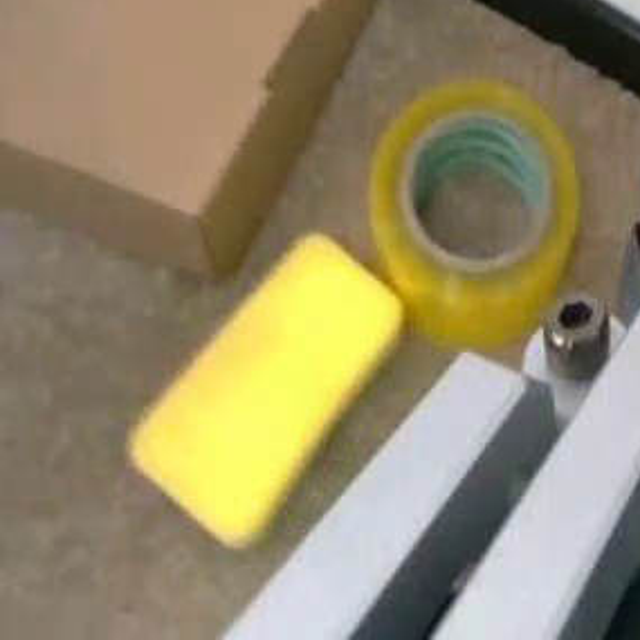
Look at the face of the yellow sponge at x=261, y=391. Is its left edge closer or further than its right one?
Further
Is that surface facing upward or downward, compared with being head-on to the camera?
Up
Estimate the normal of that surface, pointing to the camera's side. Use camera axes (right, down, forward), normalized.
(-0.09, -0.45, -0.89)
